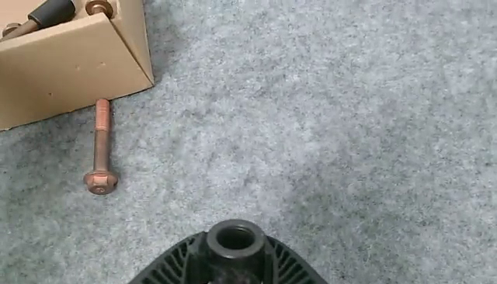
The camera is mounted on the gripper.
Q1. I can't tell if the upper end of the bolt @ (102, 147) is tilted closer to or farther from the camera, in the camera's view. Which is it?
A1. Farther from the camera.

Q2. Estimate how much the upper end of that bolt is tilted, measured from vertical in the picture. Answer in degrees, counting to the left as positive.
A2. -2

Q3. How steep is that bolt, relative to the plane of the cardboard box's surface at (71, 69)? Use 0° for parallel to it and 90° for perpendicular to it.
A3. 82 degrees.

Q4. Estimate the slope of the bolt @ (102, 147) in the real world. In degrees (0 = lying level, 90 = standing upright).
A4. 7 degrees.

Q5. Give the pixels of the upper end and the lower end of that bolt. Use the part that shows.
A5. (103, 99) and (100, 194)

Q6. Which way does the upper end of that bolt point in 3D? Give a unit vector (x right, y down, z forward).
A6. [-0.17, -0.79, 0.59]

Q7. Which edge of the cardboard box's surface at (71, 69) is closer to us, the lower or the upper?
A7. The upper edge.

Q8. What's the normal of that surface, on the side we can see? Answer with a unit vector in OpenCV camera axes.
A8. [0.21, 0.85, -0.48]

